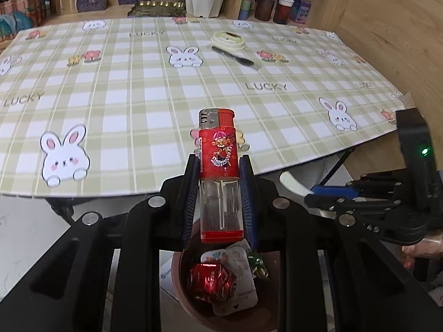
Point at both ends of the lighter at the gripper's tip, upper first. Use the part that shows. (215, 108) and (225, 242)
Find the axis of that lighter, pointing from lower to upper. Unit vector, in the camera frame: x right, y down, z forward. [-0.08, -0.96, 0.26]
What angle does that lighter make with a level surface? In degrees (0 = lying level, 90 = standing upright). 18 degrees
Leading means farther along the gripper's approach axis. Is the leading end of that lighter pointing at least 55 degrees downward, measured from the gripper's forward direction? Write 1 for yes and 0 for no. 0
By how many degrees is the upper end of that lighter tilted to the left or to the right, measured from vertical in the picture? left by 5 degrees
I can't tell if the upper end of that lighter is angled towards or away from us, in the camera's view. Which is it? away
